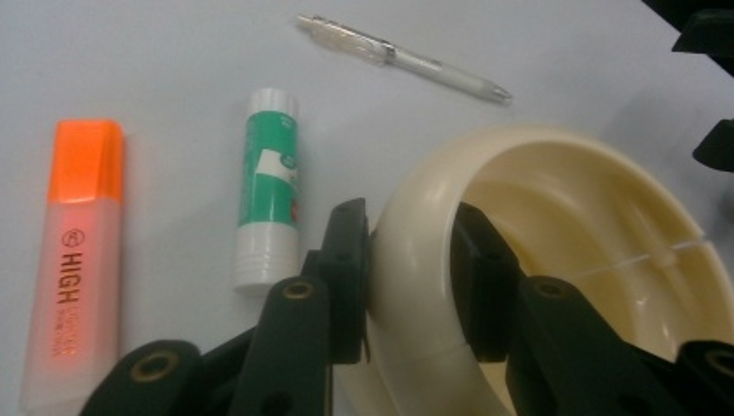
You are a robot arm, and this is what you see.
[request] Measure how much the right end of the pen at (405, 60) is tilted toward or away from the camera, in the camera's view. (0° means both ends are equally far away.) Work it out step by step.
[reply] Ends: right (511, 99); left (297, 22)
Axis, left to right (right, down, forward): [0.95, 0.28, 0.14]
Result: 8° away
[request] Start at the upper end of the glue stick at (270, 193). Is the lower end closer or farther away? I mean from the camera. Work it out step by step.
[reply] Ends: lower (264, 295); upper (277, 89)
Axis, upper to lower (right, down, forward): [0.05, 0.92, -0.40]
Result: closer
